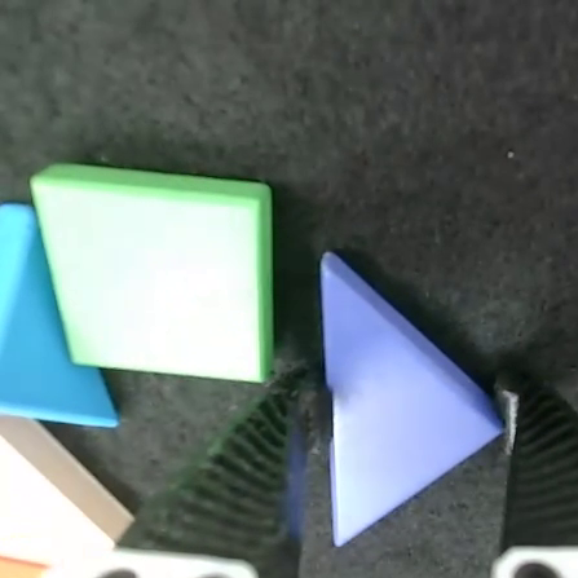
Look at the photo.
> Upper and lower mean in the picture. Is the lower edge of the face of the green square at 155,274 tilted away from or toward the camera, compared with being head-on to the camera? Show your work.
Normal (right, down, forward): [-0.24, 0.48, -0.84]
Result: Away from the camera.
